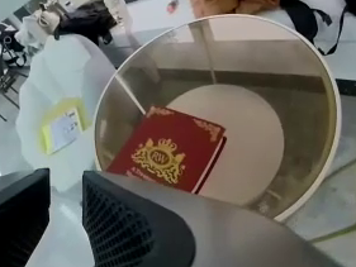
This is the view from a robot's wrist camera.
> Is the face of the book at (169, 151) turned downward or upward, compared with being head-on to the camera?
up
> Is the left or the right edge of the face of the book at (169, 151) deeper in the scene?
left
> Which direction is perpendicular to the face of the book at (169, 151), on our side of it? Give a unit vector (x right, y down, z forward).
(-0.24, -0.41, -0.88)
